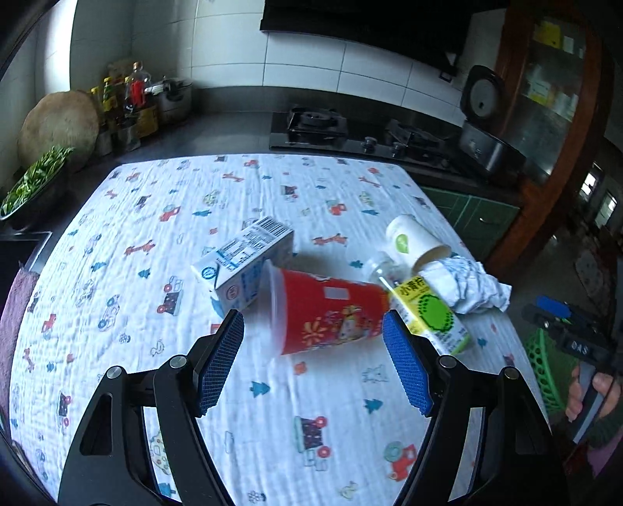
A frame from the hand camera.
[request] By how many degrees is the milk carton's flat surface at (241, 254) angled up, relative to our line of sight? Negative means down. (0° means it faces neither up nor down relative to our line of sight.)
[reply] 43
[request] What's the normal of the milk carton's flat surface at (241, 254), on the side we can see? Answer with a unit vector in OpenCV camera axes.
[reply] (0.11, -0.68, -0.73)
